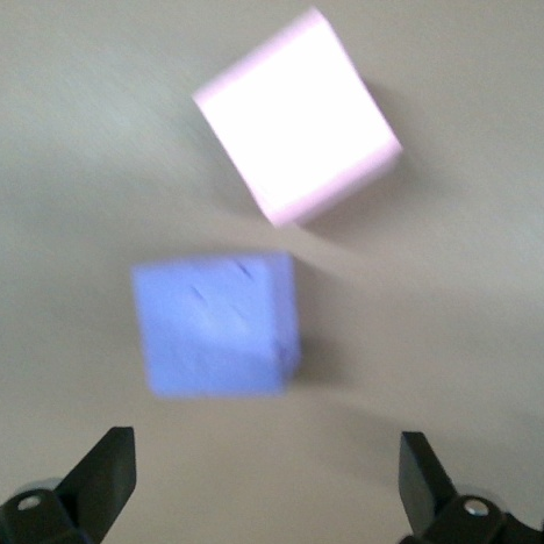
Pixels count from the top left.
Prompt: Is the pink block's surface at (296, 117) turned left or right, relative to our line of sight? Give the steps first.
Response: Normal (right, down, forward): (-0.19, 0.11, -0.97)
Result: left

